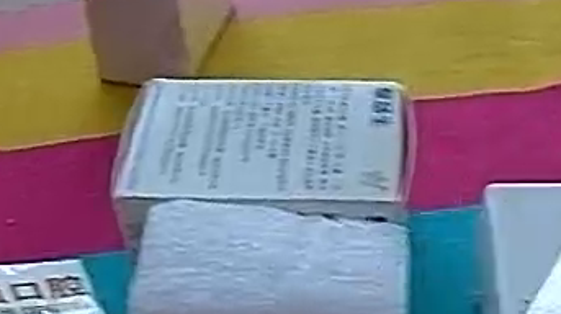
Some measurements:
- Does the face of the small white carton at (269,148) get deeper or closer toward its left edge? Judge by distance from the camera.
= deeper
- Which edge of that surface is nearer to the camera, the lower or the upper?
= lower
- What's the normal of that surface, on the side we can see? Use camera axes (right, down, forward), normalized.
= x=-0.13, y=-0.70, z=-0.70
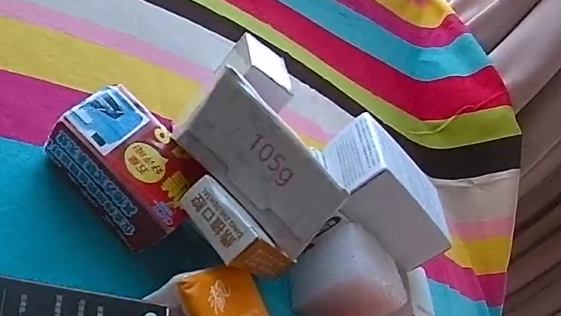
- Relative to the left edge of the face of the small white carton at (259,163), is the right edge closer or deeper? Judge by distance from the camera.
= deeper
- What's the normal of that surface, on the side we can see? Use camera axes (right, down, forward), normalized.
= x=0.21, y=0.15, z=-0.97
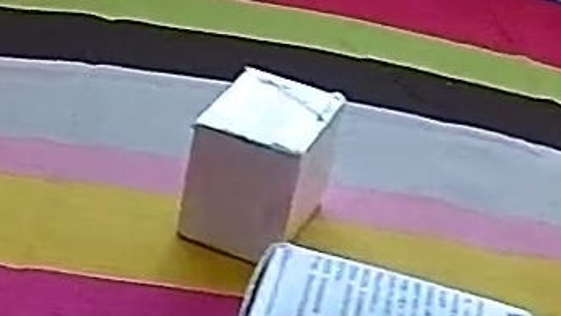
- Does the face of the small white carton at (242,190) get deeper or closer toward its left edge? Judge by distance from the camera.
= deeper
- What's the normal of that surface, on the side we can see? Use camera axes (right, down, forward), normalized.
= x=-0.34, y=0.36, z=-0.87
